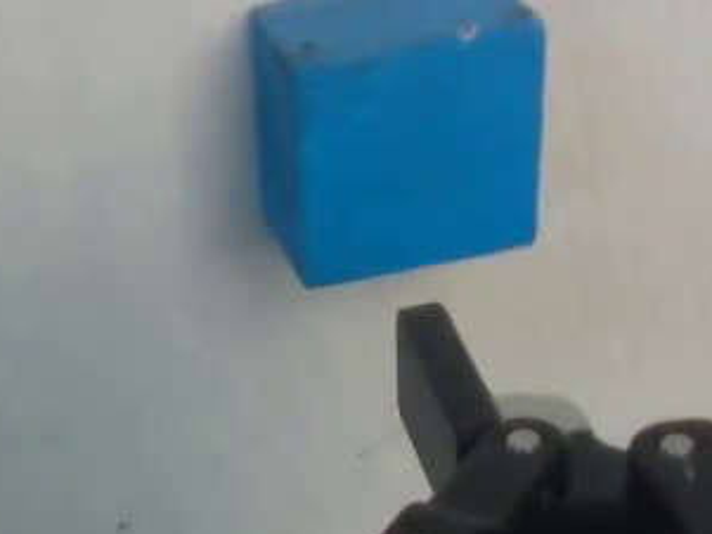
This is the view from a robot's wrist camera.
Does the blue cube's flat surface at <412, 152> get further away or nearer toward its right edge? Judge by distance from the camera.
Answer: further away
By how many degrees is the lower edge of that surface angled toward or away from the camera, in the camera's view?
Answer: 19 degrees away
